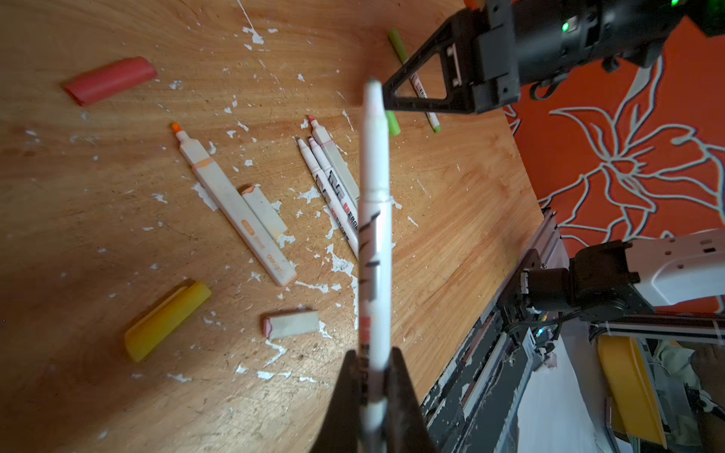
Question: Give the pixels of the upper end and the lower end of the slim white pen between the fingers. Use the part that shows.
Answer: (376, 79) and (374, 451)

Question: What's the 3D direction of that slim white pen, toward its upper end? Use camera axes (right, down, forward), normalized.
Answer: x=0.01, y=-1.00, z=-0.02

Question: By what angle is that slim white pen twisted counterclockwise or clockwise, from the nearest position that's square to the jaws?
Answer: 1 degree clockwise.

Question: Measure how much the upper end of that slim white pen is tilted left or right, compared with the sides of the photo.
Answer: 0 degrees.

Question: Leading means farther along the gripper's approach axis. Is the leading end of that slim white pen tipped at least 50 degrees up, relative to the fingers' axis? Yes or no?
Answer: Yes.

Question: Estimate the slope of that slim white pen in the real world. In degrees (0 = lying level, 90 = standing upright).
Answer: 13 degrees.

